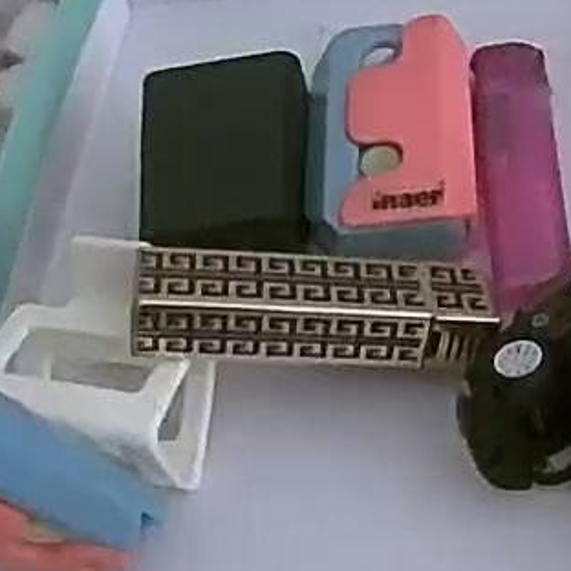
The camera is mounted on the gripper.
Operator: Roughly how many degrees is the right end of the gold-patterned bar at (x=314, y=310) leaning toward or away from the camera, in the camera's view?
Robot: Away by 6°
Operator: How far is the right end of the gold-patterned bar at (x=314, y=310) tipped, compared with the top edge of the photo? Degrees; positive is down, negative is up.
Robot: 5
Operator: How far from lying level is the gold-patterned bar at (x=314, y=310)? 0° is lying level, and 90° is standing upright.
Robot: 18°
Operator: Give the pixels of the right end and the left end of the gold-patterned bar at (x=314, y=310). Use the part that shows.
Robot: (x=498, y=326) and (x=131, y=295)
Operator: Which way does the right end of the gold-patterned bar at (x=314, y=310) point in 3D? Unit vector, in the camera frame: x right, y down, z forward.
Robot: (0.99, 0.09, 0.08)
